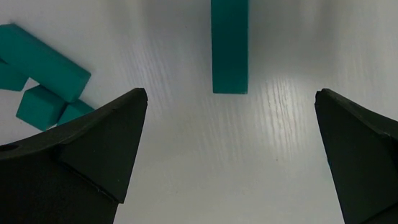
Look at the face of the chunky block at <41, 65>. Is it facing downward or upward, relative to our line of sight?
Down.
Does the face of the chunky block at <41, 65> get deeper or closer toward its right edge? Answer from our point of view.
Closer.
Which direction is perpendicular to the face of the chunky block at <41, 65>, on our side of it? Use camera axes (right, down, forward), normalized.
(-0.17, 0.35, -0.92)
